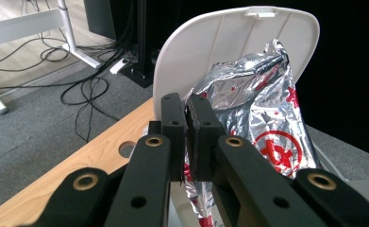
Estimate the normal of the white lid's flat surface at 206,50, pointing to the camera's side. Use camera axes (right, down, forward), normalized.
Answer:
[0.40, 0.69, -0.61]
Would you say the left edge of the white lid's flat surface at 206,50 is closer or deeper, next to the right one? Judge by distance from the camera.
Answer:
closer
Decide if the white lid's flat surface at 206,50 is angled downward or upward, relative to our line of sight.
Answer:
down
